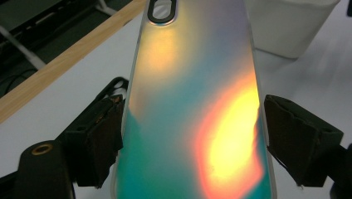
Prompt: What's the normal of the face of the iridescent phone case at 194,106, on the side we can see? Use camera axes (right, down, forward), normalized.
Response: x=-0.03, y=-0.36, z=-0.93

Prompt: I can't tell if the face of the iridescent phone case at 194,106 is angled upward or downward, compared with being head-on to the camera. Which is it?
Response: Up

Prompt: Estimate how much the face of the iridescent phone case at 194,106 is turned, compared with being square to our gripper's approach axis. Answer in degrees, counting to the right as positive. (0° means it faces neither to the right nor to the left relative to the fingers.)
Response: -2

